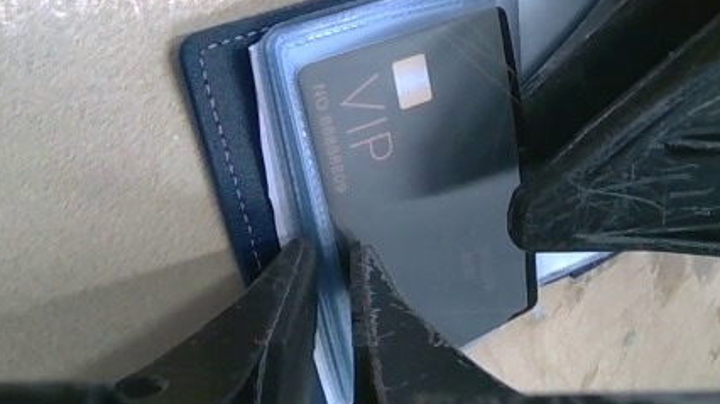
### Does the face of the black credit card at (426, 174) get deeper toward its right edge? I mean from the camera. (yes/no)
yes

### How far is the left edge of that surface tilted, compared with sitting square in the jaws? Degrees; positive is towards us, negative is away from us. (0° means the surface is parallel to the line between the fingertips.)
28

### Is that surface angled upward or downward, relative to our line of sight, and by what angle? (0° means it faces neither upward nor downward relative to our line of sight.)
downward by 16°

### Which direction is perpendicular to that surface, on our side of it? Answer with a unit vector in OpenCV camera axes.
(0.48, 0.26, -0.84)

